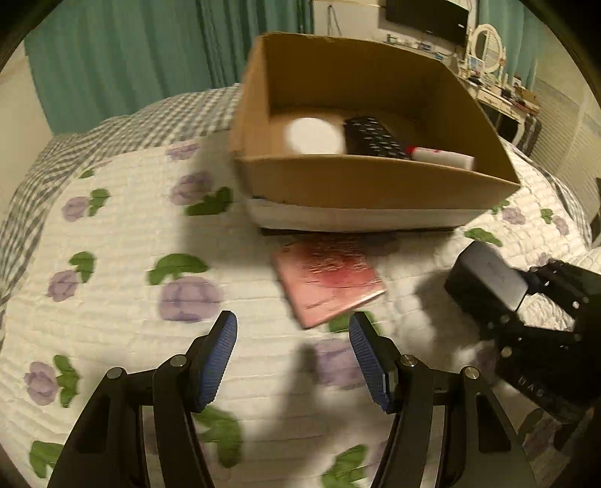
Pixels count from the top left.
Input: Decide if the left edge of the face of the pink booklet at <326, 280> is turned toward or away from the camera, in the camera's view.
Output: Toward
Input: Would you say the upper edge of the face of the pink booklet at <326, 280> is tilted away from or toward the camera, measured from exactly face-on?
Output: Away
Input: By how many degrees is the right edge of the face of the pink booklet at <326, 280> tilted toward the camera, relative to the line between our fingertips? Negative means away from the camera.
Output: -2
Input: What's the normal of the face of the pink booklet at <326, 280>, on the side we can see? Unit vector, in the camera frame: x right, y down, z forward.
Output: (0.08, -0.49, -0.87)
